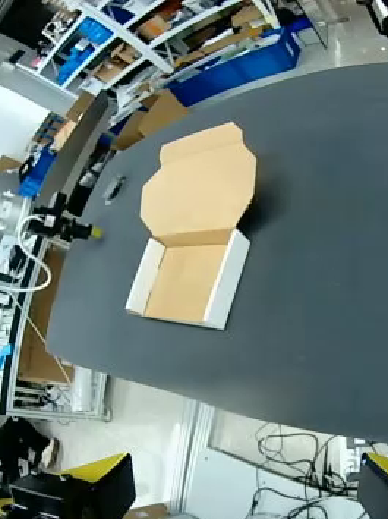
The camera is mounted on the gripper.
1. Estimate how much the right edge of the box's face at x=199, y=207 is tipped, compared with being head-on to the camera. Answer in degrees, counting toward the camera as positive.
45
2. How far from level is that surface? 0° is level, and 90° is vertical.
21 degrees
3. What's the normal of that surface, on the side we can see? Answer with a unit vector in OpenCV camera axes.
[-0.71, -0.06, -0.70]
